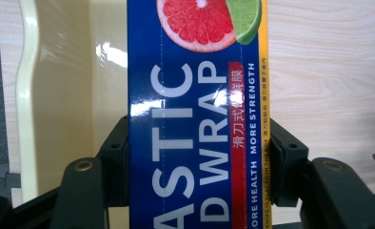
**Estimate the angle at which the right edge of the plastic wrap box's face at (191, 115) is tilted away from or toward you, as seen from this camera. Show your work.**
Normal (right, down, forward): x=0.10, y=-0.02, z=-0.99
Result: Away by 7°

